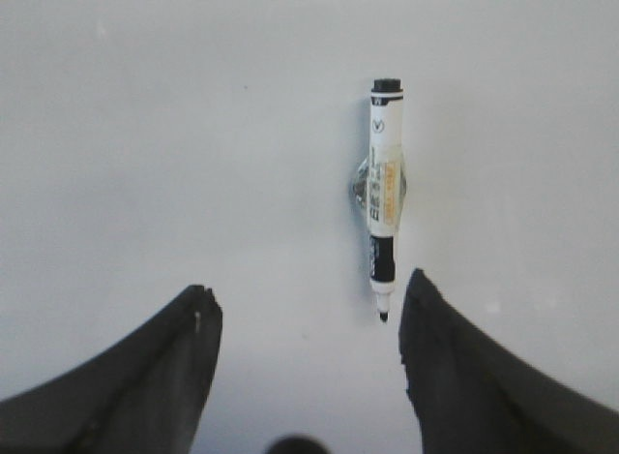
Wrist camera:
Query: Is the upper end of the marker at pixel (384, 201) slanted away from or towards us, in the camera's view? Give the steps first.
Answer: Ends: upper (388, 78); lower (381, 321)
Axis, lower to upper (right, down, forward): x=-0.03, y=-0.92, z=-0.39
Result: towards
